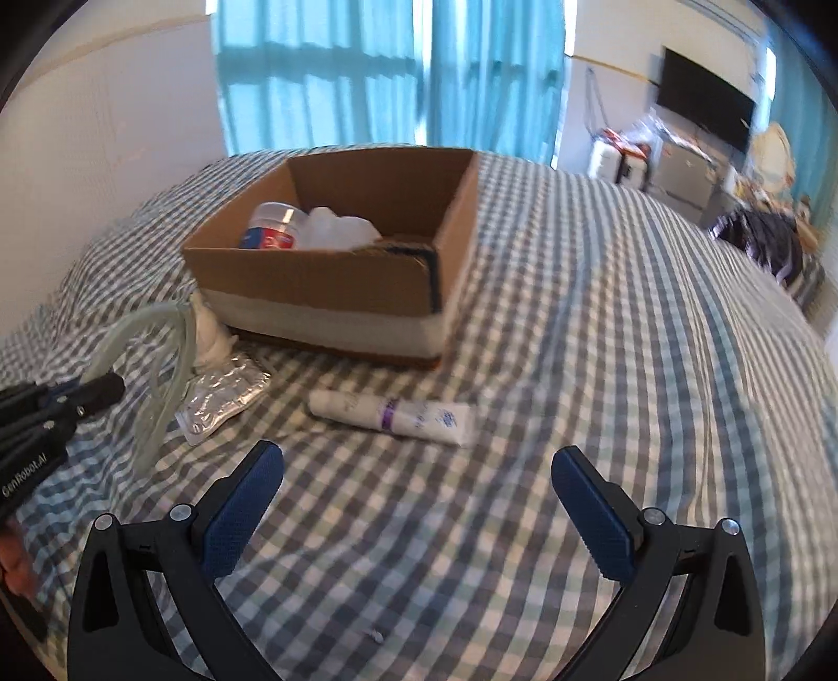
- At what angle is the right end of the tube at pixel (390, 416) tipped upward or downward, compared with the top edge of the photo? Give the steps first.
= Ends: right (473, 428); left (308, 400)
Result: downward by 9°
